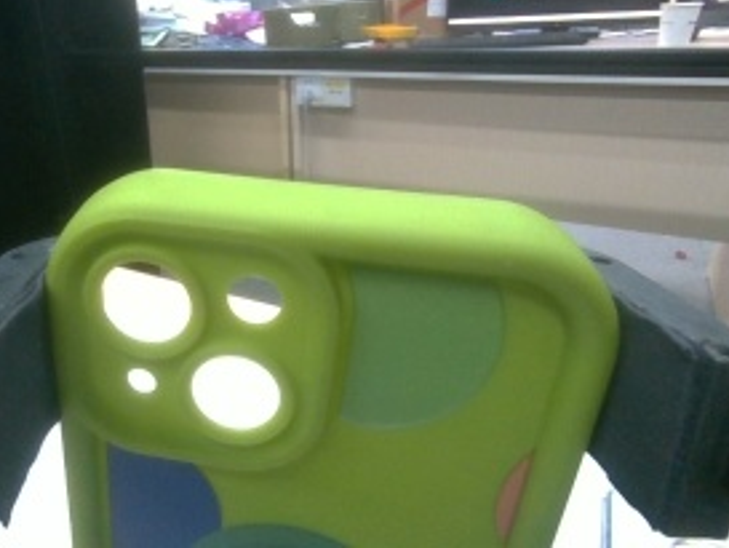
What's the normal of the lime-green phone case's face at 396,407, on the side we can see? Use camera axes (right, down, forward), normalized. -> [0.09, 0.34, -0.94]
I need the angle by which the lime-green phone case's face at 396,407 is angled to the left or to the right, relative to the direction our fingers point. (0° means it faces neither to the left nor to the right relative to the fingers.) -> To the left by 6 deg.
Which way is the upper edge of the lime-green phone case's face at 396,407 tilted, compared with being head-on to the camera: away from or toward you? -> Toward me.
